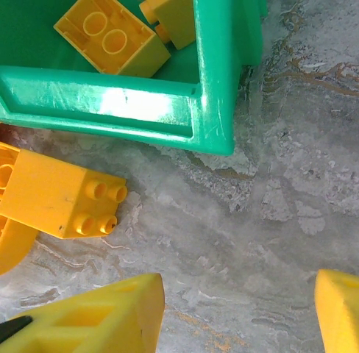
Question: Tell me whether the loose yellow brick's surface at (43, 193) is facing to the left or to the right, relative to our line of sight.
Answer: to the left

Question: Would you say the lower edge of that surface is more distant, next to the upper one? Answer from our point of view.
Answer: no

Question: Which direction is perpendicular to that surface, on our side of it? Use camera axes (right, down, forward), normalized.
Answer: x=-0.35, y=-0.15, z=-0.92

